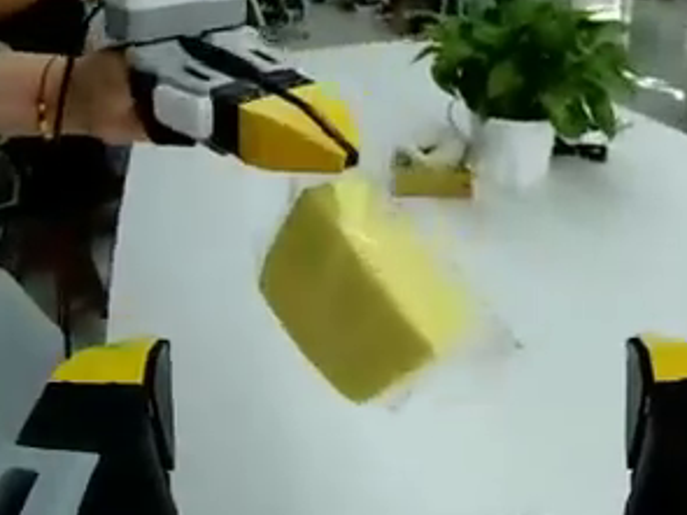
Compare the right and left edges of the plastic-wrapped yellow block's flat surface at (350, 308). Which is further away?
The left edge.
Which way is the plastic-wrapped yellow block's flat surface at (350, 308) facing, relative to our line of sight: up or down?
Down.
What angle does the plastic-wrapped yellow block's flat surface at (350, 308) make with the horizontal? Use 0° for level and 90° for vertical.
74 deg.
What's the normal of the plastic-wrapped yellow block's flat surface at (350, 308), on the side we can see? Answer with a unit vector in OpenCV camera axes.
(-0.65, 0.22, -0.73)
